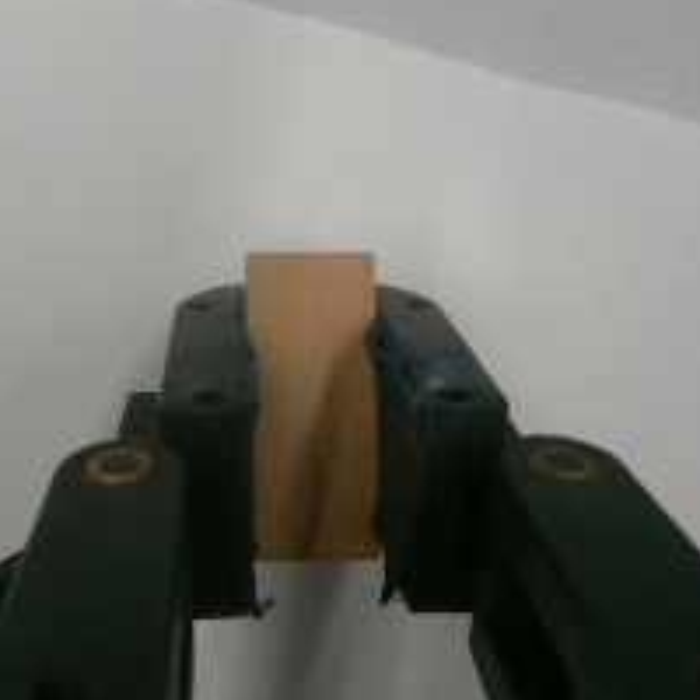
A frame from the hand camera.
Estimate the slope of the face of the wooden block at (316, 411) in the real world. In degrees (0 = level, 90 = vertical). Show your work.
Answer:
Normal (right, down, forward): (0.15, -0.06, -0.99)
Up: (0.15, -0.13, -0.98)
Result: 4°.
